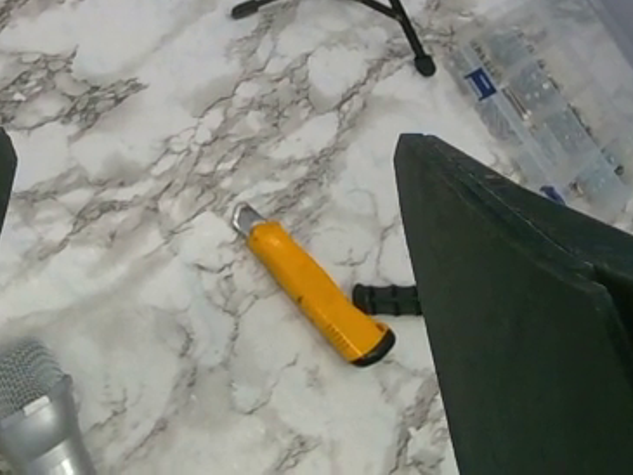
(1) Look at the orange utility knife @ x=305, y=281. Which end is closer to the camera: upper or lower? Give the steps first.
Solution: Ends: upper x=238, y=207; lower x=378, y=361
Axis, lower to upper (right, down, forward): (-0.68, -0.72, -0.13)
Result: Upper
